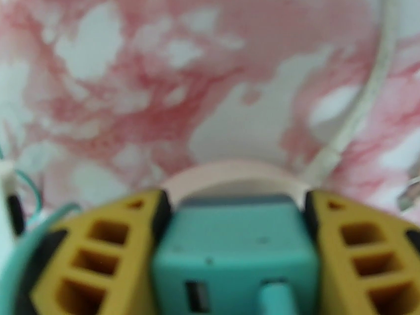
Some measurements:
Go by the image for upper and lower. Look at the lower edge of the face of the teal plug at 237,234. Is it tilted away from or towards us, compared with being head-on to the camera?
towards us

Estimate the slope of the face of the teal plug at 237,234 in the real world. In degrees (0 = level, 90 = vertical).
88°

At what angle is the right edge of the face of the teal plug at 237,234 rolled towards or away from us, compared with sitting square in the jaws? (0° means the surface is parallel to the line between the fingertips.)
2° towards us

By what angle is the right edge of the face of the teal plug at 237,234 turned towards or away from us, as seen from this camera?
6° towards us

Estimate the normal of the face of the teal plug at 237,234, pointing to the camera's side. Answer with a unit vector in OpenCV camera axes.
(-0.06, -0.96, -0.29)

